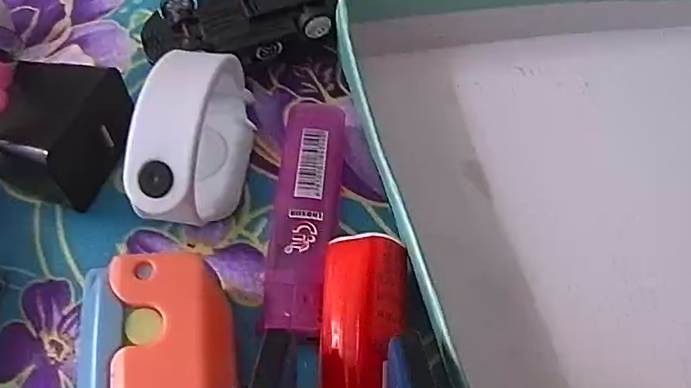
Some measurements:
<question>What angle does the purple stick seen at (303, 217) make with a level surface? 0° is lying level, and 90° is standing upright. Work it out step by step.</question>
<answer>Ends: upper (322, 103); lower (285, 331)
Axis, lower to upper (right, down, forward): x=0.10, y=-0.83, z=0.54
Up: x=0.04, y=-0.52, z=-0.85
Result: 2 degrees</answer>
